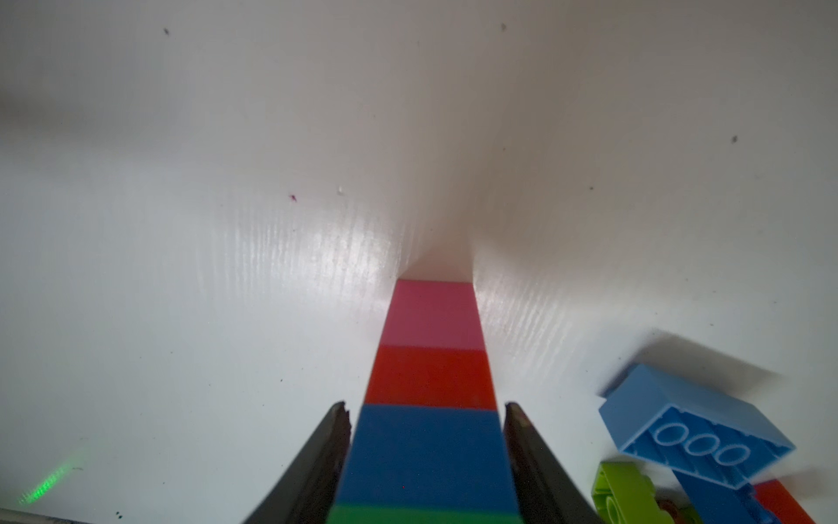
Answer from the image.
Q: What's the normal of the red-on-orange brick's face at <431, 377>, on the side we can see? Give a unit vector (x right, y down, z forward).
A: x=0.05, y=-0.86, z=-0.50
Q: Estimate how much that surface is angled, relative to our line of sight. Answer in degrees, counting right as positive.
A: 6
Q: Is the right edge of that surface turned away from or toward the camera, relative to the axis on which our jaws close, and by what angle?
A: away by 3 deg
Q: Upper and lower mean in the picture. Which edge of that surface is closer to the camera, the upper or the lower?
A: lower
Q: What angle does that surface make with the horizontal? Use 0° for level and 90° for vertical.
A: 87 deg
